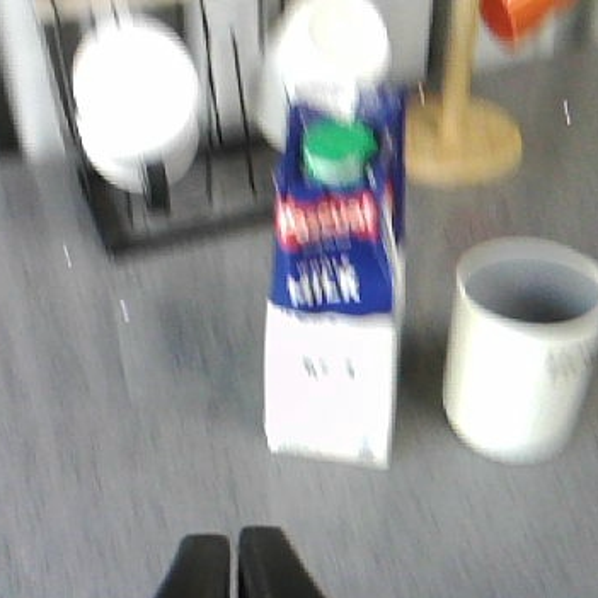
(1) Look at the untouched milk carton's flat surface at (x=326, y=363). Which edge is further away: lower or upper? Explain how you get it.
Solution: Normal (right, down, forward): [-0.17, 0.57, -0.80]
Result: The lower edge.
